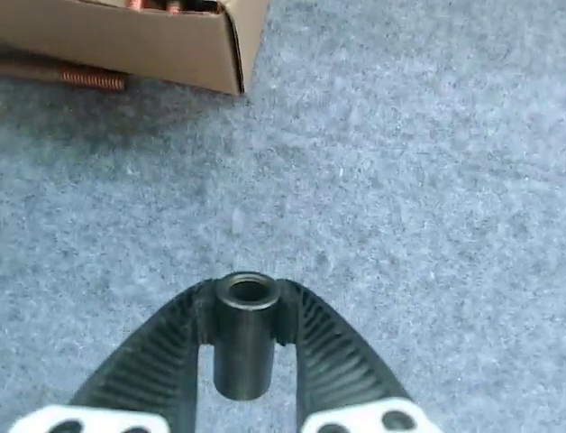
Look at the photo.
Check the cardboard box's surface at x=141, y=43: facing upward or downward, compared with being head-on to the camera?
downward
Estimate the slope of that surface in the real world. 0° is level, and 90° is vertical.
87°
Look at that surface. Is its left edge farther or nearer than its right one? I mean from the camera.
farther
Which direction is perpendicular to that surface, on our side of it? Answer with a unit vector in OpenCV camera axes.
(-0.10, 0.99, -0.06)
